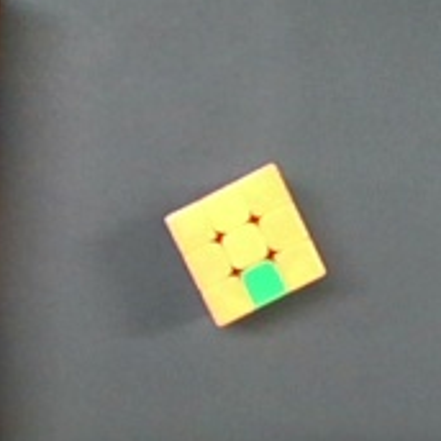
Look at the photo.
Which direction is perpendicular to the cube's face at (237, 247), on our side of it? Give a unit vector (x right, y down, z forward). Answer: [-0.06, 0.00, -1.00]
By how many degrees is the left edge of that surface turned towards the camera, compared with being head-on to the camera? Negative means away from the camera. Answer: -2
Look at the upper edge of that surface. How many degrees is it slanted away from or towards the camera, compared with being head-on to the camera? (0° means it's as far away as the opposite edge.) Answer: towards the camera by 2 degrees
